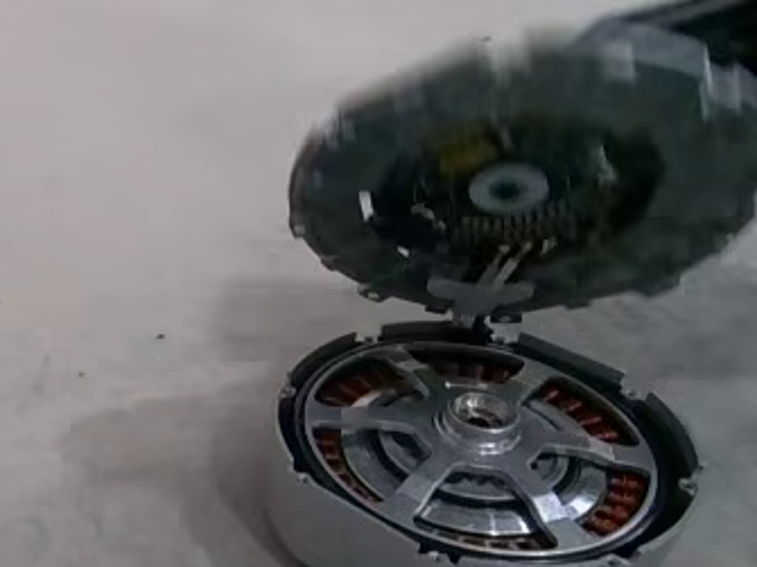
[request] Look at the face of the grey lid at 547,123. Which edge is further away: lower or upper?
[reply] lower
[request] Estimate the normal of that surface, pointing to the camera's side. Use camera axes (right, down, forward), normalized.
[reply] [-0.08, 0.78, -0.62]
